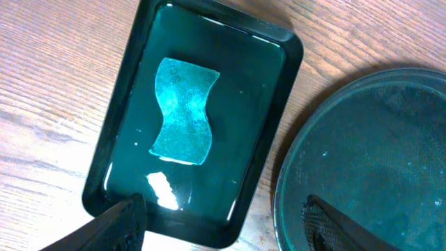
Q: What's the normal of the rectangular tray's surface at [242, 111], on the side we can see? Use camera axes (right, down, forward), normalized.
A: [0.11, 0.10, -0.99]
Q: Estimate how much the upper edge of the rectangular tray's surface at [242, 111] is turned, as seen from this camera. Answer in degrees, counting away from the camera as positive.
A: -2
